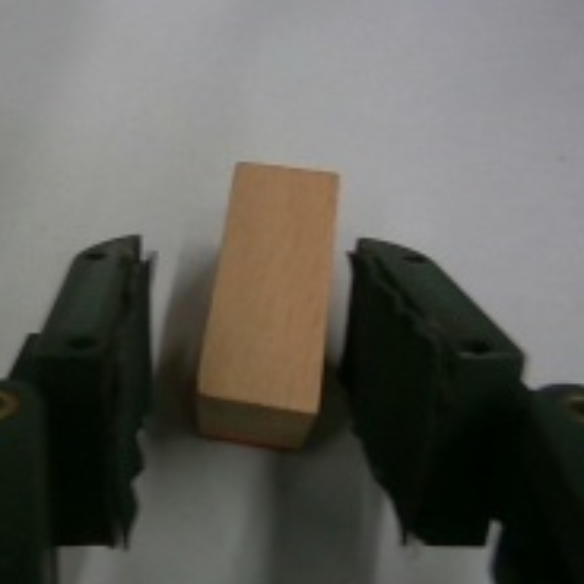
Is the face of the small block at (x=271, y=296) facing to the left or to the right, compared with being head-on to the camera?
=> To the right.
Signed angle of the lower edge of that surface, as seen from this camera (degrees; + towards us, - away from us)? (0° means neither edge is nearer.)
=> 24
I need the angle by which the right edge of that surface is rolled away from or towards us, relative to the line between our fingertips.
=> Away from us by 3°.
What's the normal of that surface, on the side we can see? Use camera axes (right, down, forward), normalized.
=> [0.19, -0.40, -0.90]
